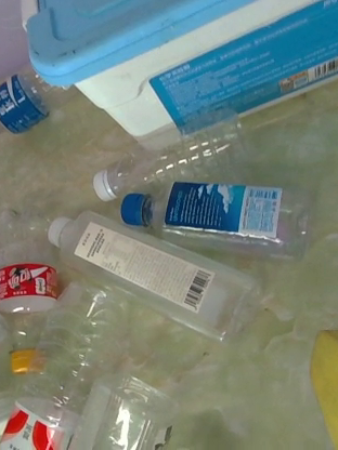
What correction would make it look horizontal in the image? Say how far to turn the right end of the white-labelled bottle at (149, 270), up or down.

Turn it 26 degrees up.

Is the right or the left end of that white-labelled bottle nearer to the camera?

Right.

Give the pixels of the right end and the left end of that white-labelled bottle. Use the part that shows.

(253, 320) and (51, 223)

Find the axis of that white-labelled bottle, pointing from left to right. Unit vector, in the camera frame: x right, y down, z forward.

(0.84, 0.33, -0.44)

